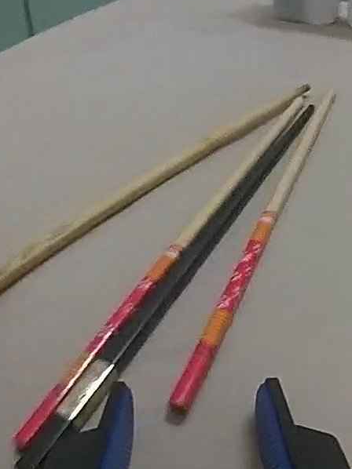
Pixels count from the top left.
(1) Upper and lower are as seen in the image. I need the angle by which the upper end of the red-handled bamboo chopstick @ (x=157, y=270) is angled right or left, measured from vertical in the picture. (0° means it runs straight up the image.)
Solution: 40 deg right
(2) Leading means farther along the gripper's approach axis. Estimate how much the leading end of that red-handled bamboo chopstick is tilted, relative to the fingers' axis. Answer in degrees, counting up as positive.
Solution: 30
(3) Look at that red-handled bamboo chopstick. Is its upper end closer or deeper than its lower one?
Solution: Deeper
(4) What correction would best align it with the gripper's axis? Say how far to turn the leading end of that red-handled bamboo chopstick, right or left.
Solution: Turn it 32 deg left
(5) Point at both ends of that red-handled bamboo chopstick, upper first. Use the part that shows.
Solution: (x=305, y=96) and (x=14, y=447)
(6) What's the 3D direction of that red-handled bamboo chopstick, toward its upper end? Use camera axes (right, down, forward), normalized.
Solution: (0.50, -0.58, 0.65)
